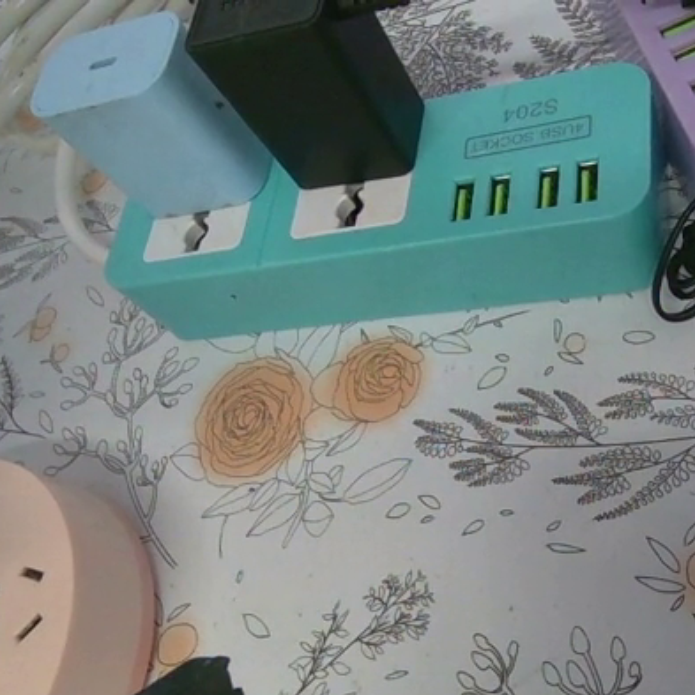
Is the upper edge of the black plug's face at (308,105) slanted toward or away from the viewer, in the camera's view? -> toward the viewer
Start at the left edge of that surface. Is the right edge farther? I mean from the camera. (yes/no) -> no
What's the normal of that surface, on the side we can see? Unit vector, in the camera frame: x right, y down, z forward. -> (-0.15, 0.88, -0.45)
